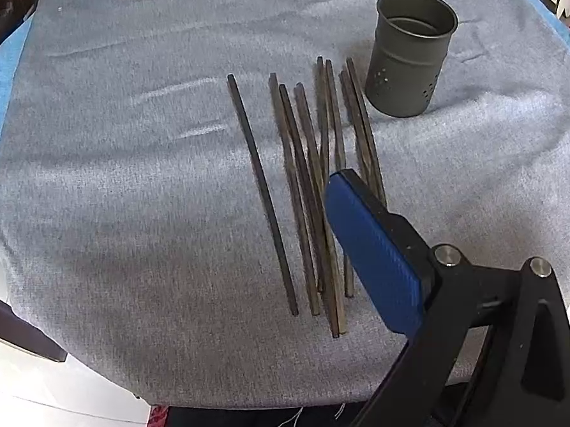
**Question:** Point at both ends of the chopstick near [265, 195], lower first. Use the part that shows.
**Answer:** [295, 316] and [229, 74]

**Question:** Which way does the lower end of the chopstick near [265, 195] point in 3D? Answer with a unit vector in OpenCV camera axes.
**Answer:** (0.27, 0.86, -0.44)

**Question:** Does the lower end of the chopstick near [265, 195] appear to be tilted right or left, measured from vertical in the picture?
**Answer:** Right.

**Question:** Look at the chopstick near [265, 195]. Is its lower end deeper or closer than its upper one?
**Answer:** Closer.

